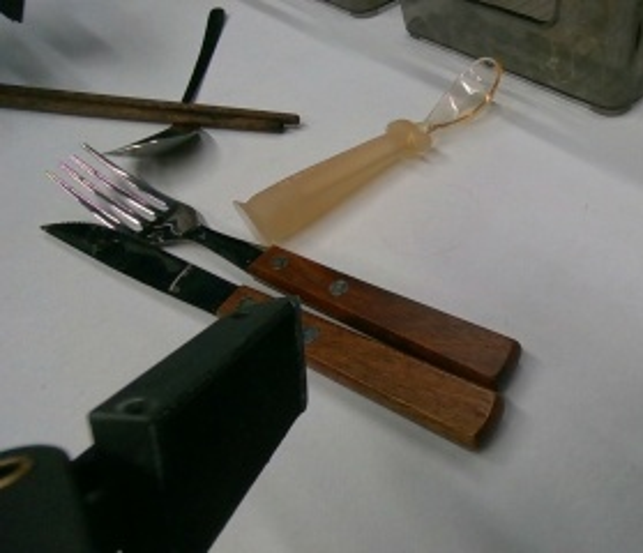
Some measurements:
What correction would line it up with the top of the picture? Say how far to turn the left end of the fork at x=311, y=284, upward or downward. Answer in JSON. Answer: {"turn": "down", "degrees": 23}
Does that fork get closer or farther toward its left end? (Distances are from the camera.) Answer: Farther
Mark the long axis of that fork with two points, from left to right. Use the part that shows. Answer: x=46, y=172 and x=513, y=369
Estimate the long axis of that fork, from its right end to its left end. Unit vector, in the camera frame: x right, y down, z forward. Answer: (-0.70, -0.30, 0.65)
